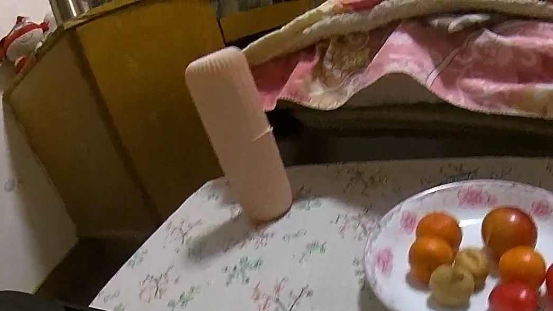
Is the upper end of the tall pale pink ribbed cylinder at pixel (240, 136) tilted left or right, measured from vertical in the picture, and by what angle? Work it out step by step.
Ends: upper (210, 54); lower (273, 220)
Result: left by 21°

